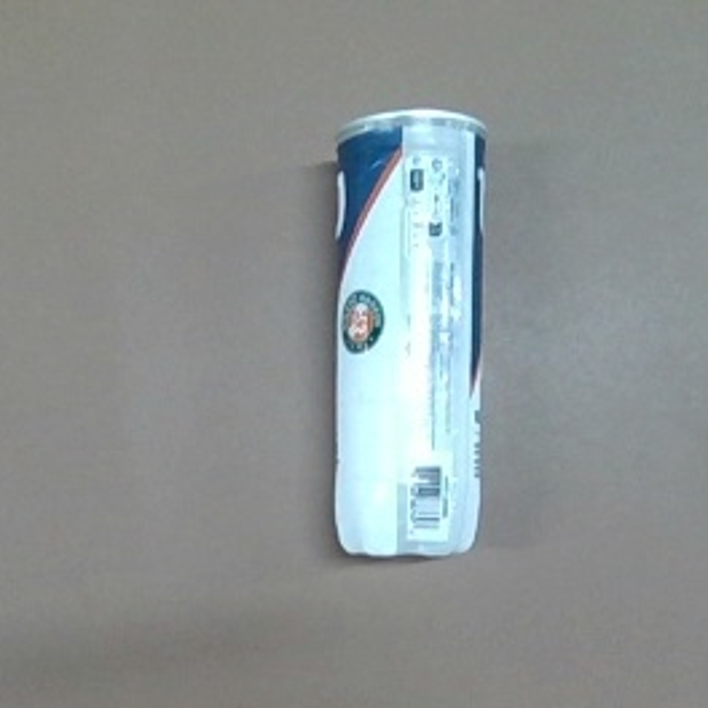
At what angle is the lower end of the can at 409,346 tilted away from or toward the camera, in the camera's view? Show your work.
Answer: Ends: lower 404,556; upper 414,112
Axis, upper to lower (right, down, forward): x=-0.01, y=0.99, z=-0.13
Result: toward by 8 degrees
